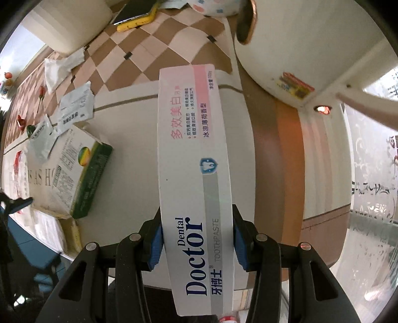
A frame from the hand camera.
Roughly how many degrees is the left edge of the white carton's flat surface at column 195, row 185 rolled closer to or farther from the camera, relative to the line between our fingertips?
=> 3 degrees farther from the camera
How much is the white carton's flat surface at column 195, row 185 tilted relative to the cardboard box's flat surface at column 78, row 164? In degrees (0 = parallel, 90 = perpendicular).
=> 7 degrees
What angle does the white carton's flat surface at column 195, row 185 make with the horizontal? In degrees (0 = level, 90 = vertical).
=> 7 degrees
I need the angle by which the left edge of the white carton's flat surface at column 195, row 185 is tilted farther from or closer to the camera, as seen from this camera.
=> 3 degrees farther from the camera
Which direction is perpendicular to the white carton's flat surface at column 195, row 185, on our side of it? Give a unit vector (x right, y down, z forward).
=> (-0.04, -0.20, -0.98)
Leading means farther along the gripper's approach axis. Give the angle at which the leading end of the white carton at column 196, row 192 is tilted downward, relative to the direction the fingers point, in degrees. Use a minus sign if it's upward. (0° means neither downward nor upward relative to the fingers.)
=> -66
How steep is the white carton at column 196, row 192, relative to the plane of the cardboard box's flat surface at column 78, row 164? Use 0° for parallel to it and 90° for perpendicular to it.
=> 6 degrees
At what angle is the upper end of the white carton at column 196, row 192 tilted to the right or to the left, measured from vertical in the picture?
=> 4 degrees to the left
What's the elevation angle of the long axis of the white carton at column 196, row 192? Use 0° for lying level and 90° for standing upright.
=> 6 degrees
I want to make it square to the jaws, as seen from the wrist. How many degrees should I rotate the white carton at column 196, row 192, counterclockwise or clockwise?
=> Turn it 4 degrees clockwise
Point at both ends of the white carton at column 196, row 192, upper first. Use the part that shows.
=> column 189, row 64 and column 204, row 316
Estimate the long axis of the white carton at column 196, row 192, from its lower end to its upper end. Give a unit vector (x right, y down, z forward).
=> (-0.06, -0.98, 0.19)
